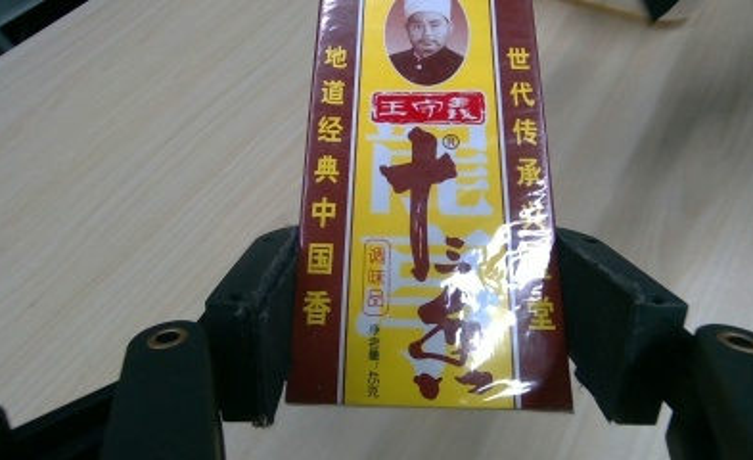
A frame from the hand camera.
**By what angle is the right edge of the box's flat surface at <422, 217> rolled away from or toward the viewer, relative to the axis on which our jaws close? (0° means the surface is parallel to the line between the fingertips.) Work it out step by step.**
Normal (right, down, forward): x=-0.05, y=-0.27, z=-0.96
Line between the fingertips: x=1.00, y=0.00, z=-0.03
Result: 2° toward the viewer

